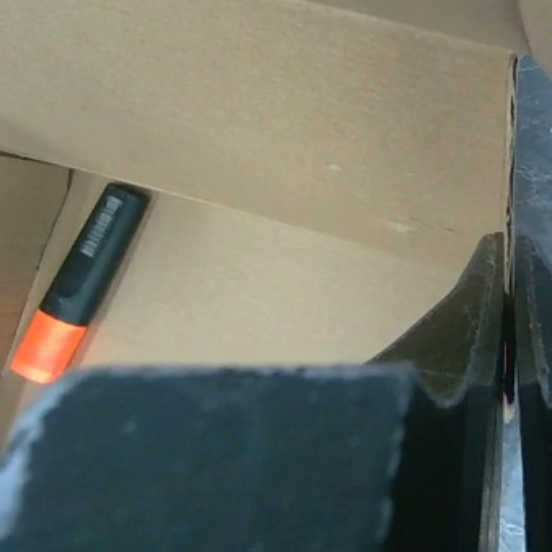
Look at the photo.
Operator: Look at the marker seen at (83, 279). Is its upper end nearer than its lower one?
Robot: yep
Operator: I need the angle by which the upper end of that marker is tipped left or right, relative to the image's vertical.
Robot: right by 29°
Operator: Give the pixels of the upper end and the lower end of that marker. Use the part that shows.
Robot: (133, 189) and (27, 380)
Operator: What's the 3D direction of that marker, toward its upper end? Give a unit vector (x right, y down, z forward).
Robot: x=0.42, y=-0.89, z=-0.19
